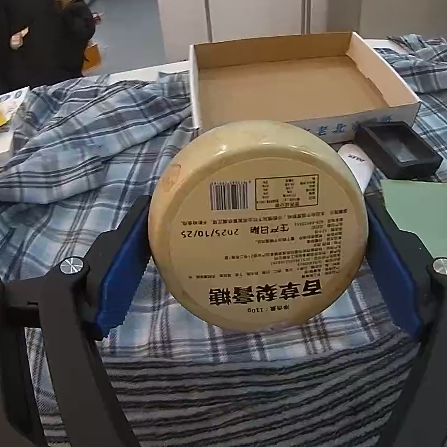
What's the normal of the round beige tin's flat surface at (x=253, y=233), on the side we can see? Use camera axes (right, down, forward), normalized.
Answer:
(-0.02, 0.32, -0.95)
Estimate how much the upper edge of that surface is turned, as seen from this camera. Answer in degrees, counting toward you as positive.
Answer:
21
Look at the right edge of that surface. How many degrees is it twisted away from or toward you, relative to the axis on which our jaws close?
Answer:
away by 4°
